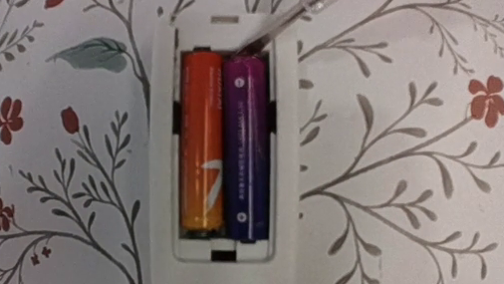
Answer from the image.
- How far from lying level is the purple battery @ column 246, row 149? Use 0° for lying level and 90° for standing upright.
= 0 degrees.
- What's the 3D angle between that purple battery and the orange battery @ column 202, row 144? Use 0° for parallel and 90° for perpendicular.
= 1 degree.
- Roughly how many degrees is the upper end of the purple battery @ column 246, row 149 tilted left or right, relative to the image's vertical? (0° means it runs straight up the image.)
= 1 degree left.
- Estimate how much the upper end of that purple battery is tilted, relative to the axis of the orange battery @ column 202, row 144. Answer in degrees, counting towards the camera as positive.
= 0
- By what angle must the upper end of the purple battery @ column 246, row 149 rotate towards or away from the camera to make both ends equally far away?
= Turn it 4 degrees towards the camera.
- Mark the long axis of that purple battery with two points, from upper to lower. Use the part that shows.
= column 244, row 57 and column 246, row 241
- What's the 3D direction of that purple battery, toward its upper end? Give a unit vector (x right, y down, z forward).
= x=-0.01, y=-1.00, z=0.09
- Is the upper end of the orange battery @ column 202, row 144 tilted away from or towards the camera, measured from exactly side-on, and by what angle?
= 5 degrees away.
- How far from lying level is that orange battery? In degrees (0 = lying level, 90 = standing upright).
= 0 degrees.
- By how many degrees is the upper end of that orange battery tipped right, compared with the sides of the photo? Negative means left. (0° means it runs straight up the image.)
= 0
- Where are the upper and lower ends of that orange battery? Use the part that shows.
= column 203, row 52 and column 202, row 237
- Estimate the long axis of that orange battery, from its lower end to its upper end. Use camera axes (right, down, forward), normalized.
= x=0.00, y=-1.00, z=0.09
